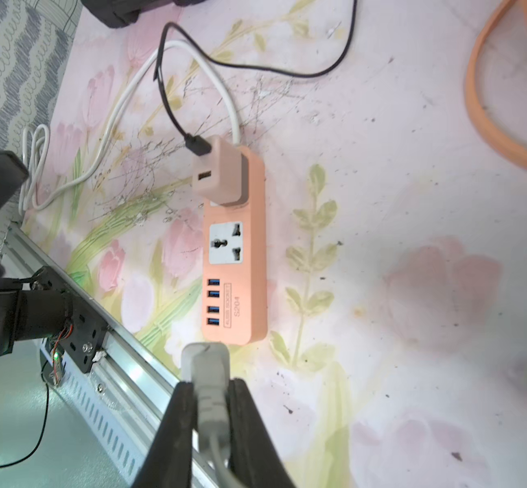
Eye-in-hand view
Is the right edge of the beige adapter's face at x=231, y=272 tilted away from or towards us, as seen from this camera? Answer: Towards
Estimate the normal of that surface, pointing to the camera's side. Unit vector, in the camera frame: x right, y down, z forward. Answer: (-0.40, -0.13, -0.91)
